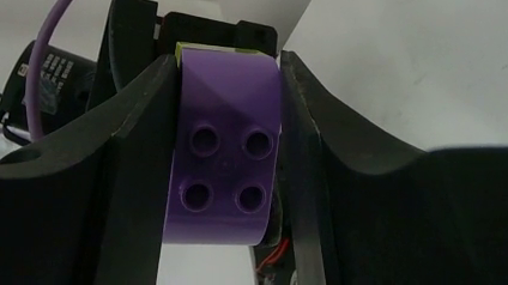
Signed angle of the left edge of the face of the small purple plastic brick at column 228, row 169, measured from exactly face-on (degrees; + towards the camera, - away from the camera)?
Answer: 5
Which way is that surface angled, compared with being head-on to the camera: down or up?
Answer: down
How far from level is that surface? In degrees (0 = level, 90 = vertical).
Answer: 79°
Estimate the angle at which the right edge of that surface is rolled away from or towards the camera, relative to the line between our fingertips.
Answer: away by 7°
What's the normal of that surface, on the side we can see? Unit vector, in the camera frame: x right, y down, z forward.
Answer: [0.13, 0.29, -0.95]
